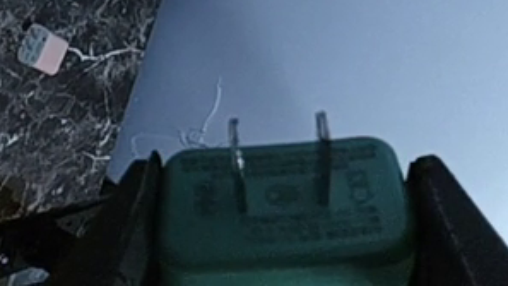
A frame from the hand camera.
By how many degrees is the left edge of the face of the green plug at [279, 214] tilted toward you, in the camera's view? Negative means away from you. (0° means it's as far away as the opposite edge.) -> -5
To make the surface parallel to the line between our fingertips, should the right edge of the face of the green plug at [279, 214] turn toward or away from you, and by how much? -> turn it away from me by 3°
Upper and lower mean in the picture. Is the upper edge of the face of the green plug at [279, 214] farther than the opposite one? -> yes
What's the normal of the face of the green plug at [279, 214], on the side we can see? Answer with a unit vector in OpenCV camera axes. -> x=-0.11, y=-0.39, z=-0.91
